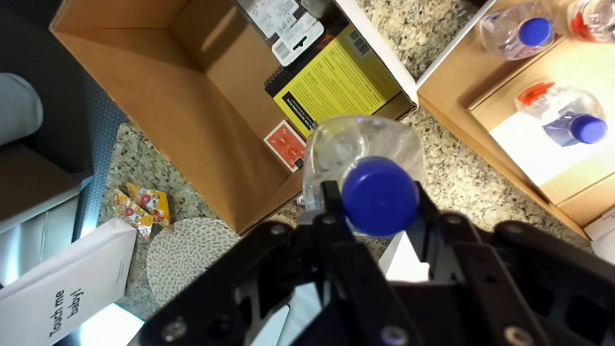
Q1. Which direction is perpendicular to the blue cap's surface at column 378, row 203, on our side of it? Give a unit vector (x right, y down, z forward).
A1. (-0.03, 0.00, -1.00)

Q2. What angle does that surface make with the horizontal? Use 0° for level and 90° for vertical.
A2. 26°.

